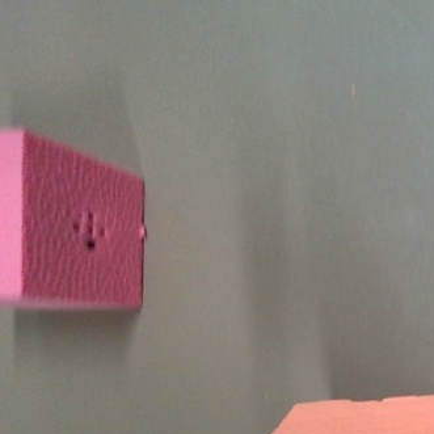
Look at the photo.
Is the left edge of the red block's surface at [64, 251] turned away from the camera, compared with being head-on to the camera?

Nope

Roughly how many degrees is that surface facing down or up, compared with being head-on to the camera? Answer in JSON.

{"direction": "up", "degrees": 5}

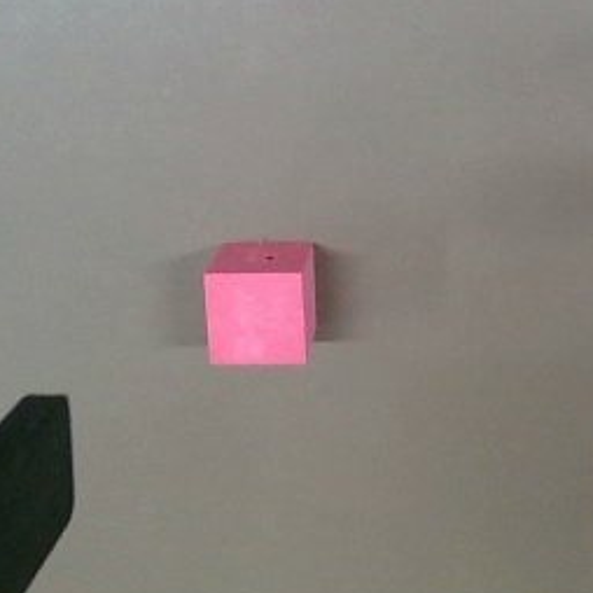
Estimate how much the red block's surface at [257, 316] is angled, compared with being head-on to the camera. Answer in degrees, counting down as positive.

22

